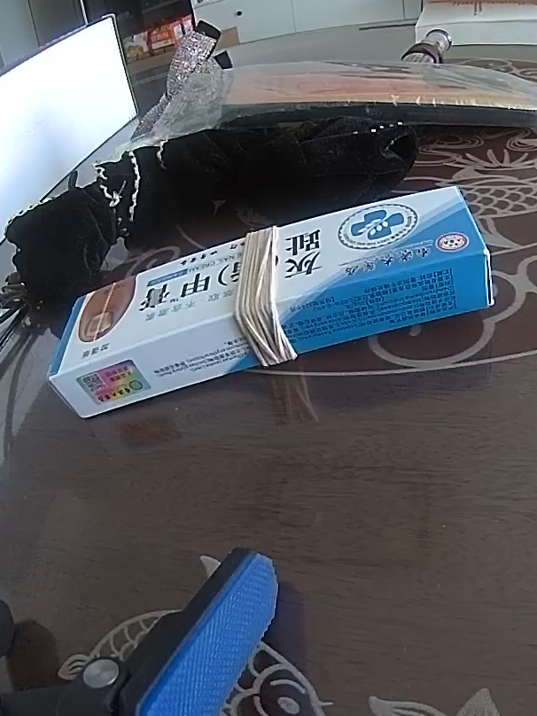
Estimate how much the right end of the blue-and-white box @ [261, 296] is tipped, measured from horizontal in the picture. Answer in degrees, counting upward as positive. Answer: 18
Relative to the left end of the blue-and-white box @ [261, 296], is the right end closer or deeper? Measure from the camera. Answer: closer
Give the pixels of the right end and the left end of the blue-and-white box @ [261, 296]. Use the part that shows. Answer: [485, 236] and [47, 376]
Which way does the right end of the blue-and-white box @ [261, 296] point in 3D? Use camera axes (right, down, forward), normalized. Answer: (0.94, -0.27, -0.22)
